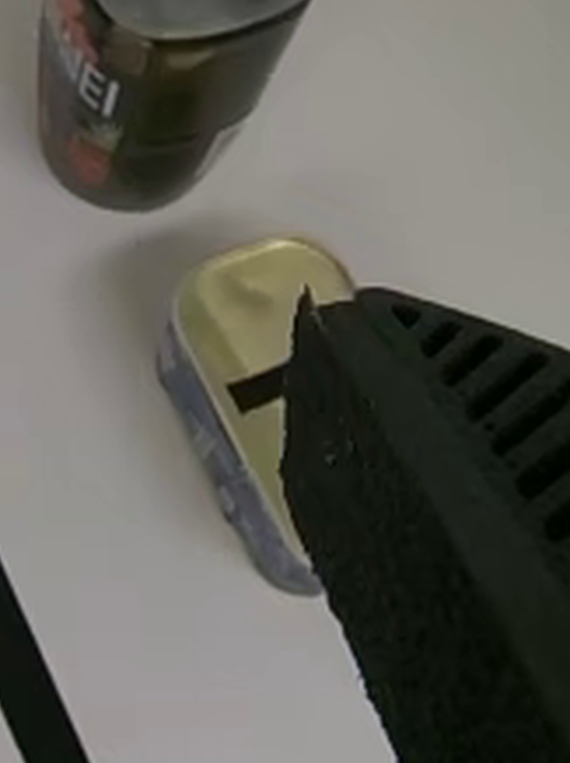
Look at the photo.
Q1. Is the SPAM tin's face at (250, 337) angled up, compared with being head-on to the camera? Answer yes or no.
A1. yes

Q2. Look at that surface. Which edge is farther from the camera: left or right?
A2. right

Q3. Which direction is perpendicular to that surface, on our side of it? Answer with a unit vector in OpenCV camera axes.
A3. [0.25, -0.27, -0.93]

